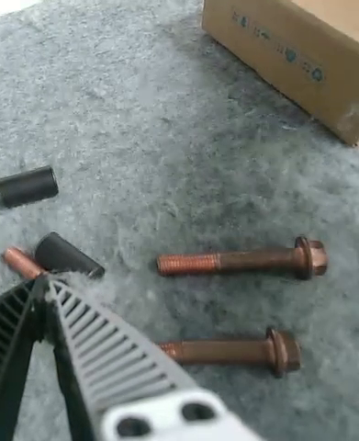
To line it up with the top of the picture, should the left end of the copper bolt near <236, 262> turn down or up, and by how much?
turn it up by 3 degrees
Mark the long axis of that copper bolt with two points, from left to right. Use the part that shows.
<157, 266> and <327, 257>
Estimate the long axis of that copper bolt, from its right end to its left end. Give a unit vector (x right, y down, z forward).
x=-1.00, y=0.08, z=-0.04
